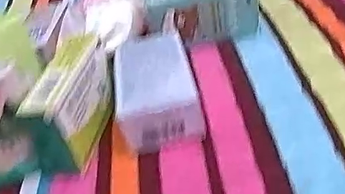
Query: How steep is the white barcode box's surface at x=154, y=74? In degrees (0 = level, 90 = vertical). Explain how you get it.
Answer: Normal (right, down, forward): x=-0.18, y=-0.79, z=-0.59
Up: x=-0.18, y=-0.80, z=-0.57
Result: 1°.
